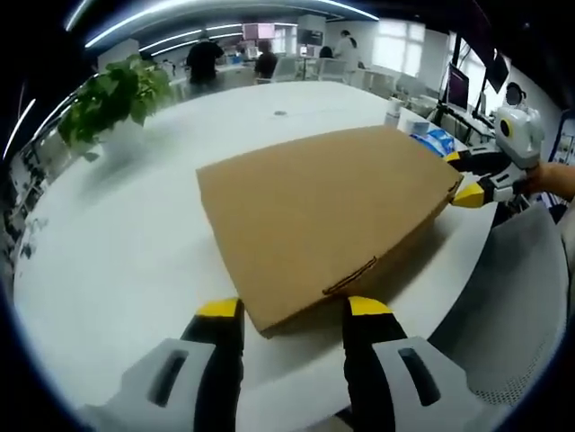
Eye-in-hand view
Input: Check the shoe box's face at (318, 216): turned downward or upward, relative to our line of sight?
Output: Upward
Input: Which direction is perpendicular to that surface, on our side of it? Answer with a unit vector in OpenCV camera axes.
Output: [0.00, -0.65, -0.76]
